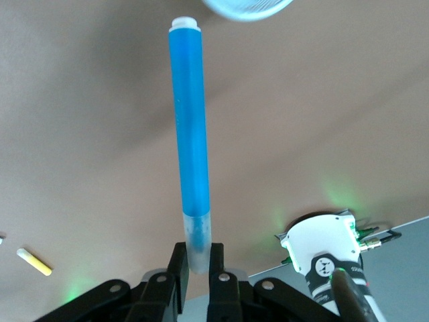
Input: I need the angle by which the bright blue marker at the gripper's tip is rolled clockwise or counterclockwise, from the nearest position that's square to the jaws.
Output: CCW by 1°
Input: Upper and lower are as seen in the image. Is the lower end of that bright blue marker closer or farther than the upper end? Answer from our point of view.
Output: farther
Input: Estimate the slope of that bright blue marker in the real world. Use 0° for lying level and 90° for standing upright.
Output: 27°
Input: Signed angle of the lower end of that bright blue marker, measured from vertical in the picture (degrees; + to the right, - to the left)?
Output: 4
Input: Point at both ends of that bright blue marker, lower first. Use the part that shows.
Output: (201, 273) and (184, 17)
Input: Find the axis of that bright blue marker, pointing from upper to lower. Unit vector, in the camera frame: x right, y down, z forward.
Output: (0.04, 0.95, 0.32)
